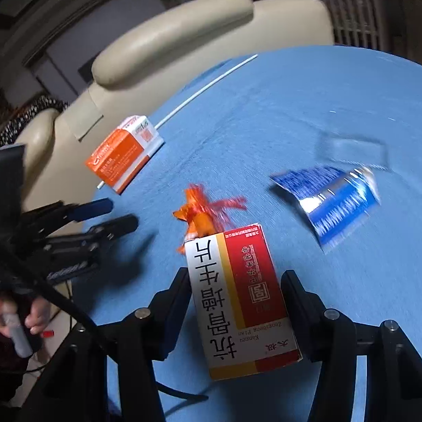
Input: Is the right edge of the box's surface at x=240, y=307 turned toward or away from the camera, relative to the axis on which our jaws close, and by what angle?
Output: 4 deg toward
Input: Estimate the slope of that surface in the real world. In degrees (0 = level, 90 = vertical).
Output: 18 deg
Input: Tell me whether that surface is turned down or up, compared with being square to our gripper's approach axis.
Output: up
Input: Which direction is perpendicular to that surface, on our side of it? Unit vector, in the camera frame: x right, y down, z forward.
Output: x=-0.16, y=-0.42, z=-0.89
